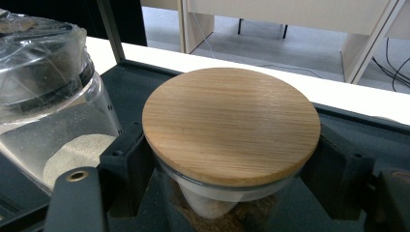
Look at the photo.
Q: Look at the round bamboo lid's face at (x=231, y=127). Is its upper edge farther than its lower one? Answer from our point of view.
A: yes
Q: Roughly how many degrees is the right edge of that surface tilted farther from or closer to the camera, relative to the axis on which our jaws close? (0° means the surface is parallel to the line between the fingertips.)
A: 0 degrees
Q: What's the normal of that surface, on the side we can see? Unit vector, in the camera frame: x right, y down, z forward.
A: [0.01, -0.70, -0.71]
